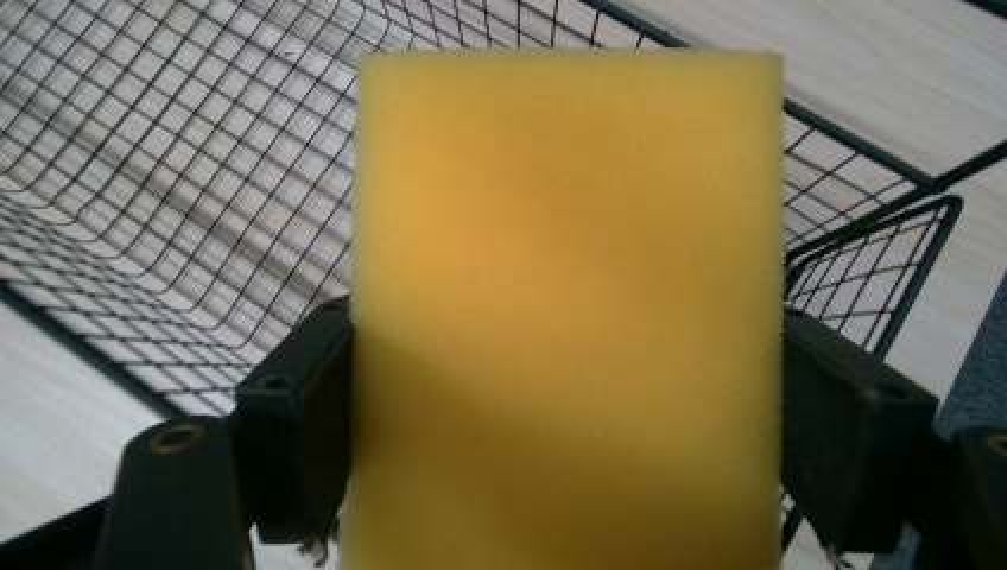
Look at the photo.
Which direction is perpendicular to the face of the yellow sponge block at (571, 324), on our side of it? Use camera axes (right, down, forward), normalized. x=-0.03, y=0.04, z=-1.00
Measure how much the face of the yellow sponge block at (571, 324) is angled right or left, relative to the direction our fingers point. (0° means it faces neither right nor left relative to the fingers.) left by 2 deg
